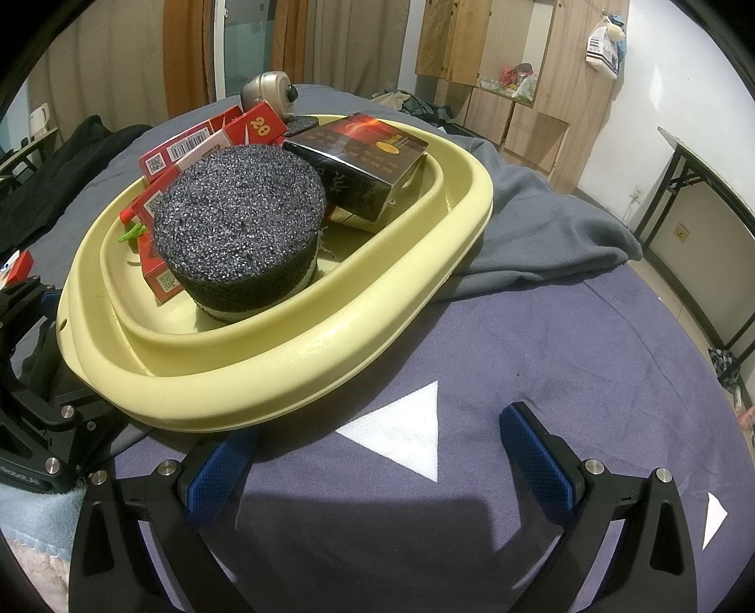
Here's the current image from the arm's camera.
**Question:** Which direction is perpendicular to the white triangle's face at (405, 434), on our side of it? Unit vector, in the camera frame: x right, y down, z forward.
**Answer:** [0.05, -0.64, -0.77]

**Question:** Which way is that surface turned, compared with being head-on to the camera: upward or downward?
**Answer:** Up

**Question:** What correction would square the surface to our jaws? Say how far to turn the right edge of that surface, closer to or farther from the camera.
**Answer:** Turn it closer to the camera by 3°

